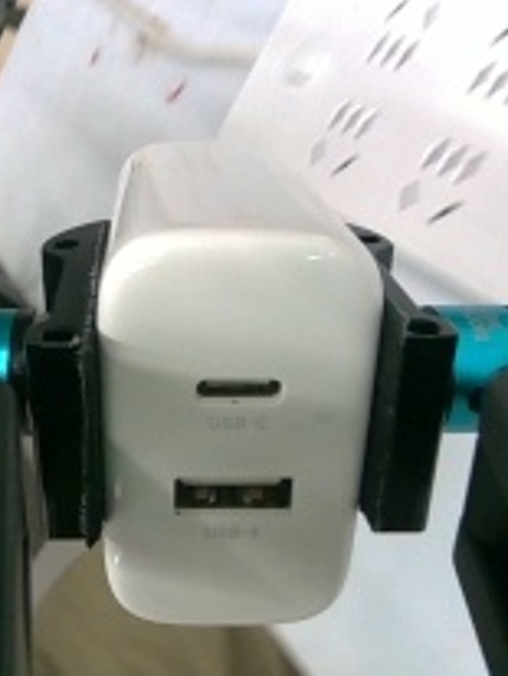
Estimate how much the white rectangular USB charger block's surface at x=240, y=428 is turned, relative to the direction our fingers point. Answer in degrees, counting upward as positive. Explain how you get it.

Normal (right, down, forward): (0.12, 0.38, -0.92)
Fingers: (-0.15, -0.38, 0.91)
Result: 0

